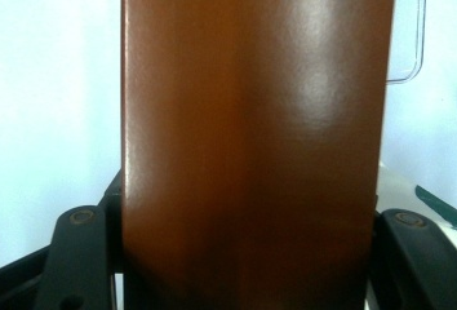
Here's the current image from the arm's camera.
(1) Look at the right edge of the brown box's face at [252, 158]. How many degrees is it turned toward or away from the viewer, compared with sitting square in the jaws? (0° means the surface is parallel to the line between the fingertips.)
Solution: toward by 2 degrees
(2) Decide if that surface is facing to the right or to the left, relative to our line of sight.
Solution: right
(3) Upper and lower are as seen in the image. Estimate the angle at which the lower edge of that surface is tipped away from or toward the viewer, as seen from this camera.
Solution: away by 9 degrees
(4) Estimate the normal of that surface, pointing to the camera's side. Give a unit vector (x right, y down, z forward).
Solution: (0.08, 0.15, -0.99)
